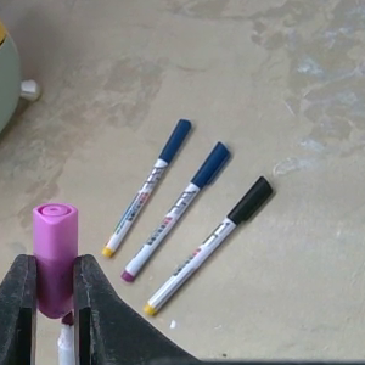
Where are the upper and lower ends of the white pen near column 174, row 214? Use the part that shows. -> column 226, row 147 and column 124, row 280
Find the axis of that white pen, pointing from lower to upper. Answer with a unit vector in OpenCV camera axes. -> [0.60, -0.80, 0.09]
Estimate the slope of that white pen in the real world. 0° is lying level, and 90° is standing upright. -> 0°
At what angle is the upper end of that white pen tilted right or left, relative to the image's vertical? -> right by 38°
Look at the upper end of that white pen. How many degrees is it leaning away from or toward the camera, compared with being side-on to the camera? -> away by 2°
